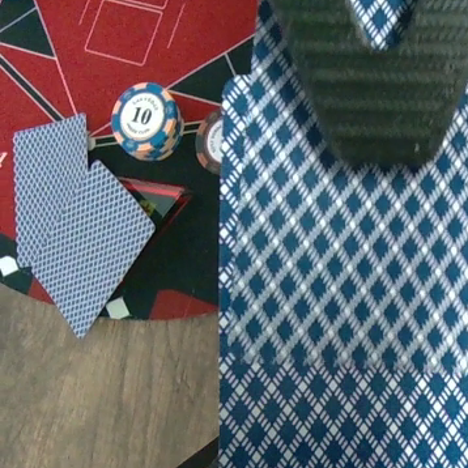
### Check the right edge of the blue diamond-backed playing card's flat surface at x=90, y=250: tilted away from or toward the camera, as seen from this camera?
toward

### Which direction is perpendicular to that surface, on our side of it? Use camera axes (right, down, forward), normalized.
(-0.65, -0.08, -0.75)

